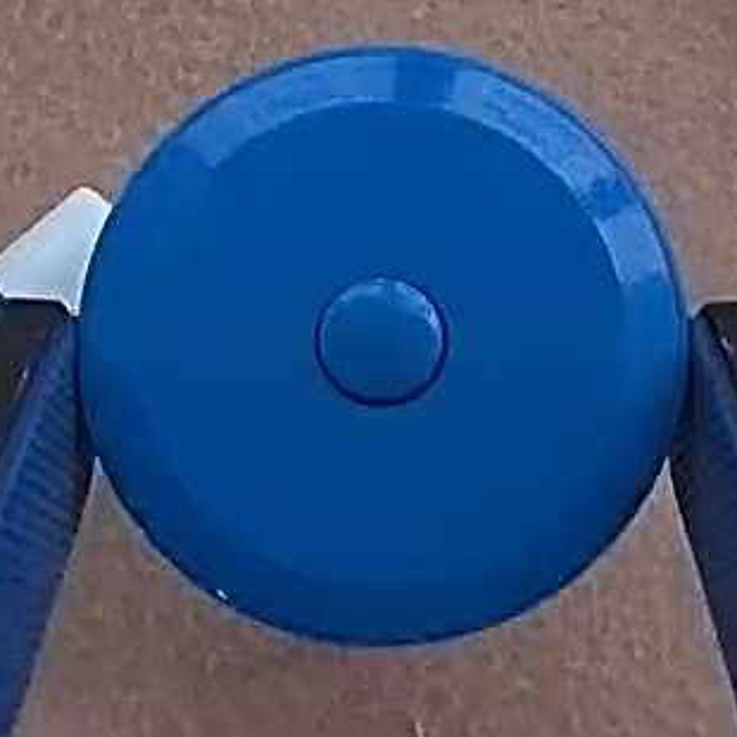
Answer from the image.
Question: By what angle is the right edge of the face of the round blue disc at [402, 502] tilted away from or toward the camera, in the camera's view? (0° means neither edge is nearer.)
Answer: 0°

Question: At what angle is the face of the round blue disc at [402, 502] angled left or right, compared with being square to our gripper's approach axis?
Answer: left by 2°

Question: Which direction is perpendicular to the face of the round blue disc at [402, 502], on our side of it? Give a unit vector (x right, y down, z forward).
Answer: [-0.03, 0.01, -1.00]

